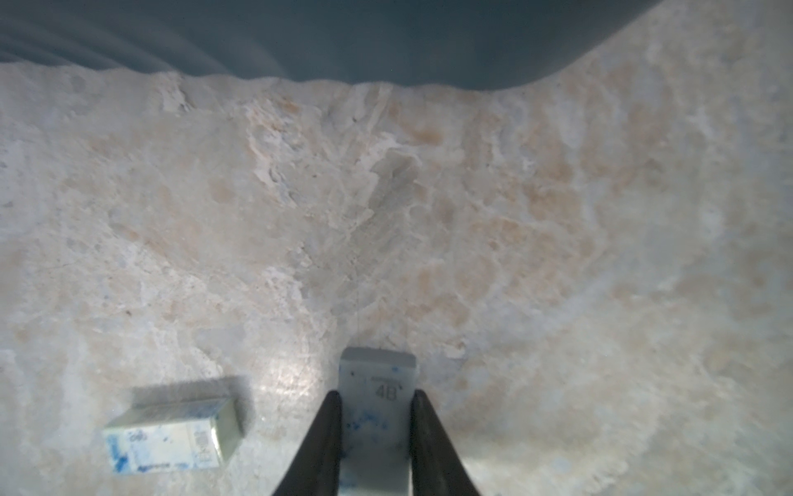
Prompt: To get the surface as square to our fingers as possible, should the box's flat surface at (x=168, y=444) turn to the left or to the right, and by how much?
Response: Turn it 4 degrees right

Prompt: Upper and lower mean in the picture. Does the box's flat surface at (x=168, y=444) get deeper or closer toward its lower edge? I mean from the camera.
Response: Deeper

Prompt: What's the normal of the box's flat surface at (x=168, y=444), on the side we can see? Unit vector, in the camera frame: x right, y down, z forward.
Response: x=-0.01, y=0.11, z=-0.99

